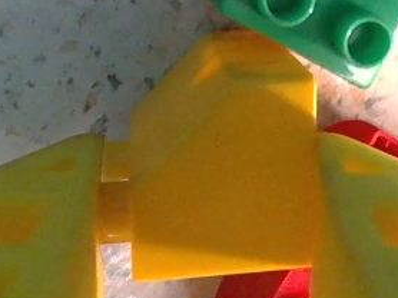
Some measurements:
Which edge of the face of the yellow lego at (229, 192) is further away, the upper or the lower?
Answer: The lower edge.
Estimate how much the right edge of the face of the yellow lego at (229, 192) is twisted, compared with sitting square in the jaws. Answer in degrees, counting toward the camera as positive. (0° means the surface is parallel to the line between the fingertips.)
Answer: -4
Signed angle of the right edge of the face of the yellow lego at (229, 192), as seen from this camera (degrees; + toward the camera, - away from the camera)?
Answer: -6
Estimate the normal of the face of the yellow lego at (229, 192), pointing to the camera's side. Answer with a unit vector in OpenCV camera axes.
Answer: (0.05, 0.35, -0.94)
